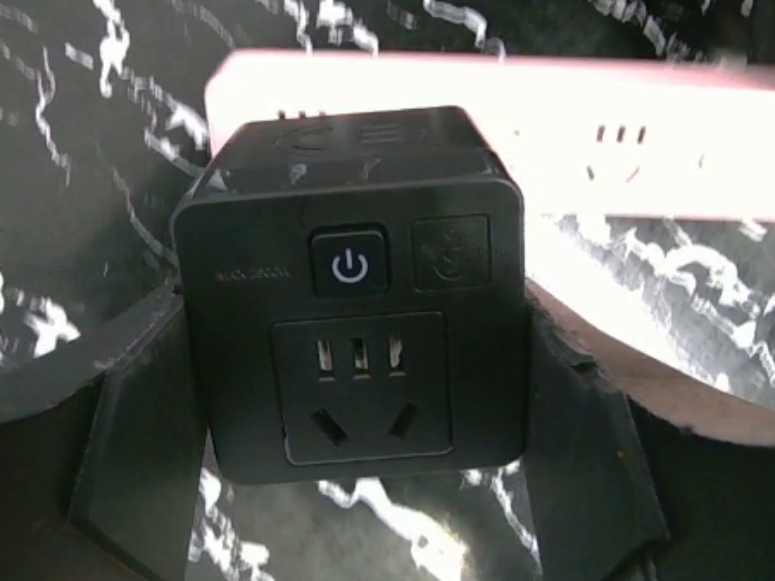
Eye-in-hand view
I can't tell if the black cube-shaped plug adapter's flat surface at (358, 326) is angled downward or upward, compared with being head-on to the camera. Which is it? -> down
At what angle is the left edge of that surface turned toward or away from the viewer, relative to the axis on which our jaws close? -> 0 degrees
